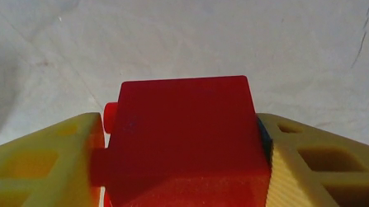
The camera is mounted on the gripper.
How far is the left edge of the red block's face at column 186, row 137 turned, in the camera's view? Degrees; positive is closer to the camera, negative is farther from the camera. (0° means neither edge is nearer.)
0
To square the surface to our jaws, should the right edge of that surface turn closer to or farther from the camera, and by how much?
0 degrees
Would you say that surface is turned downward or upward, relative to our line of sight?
up
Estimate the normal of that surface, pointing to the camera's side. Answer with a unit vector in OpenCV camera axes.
x=0.00, y=-0.66, z=-0.75
